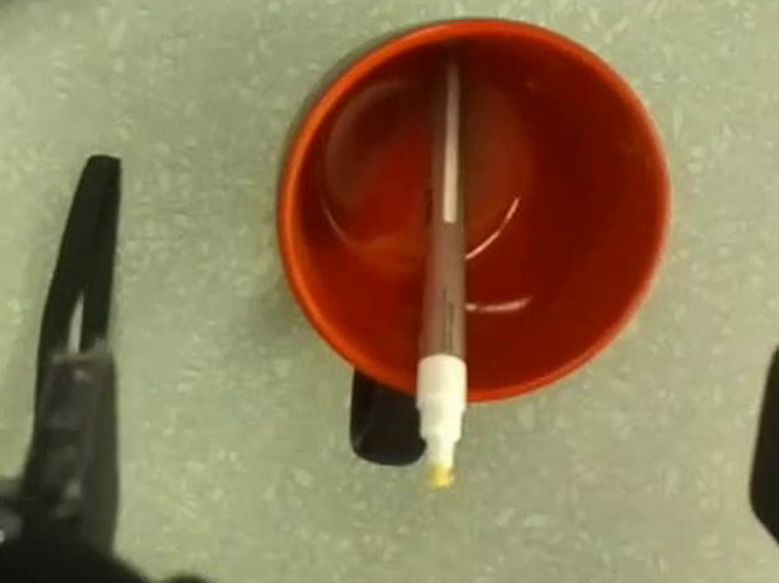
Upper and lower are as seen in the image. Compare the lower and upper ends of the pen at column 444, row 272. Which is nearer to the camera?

lower

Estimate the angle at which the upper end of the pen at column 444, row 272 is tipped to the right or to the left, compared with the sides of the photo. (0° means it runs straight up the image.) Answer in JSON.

{"direction": "right", "degrees": 1}

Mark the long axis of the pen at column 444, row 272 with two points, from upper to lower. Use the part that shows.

column 448, row 57 and column 439, row 487

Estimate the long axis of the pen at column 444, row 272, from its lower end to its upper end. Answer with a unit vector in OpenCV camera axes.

x=0.04, y=-0.83, z=0.56

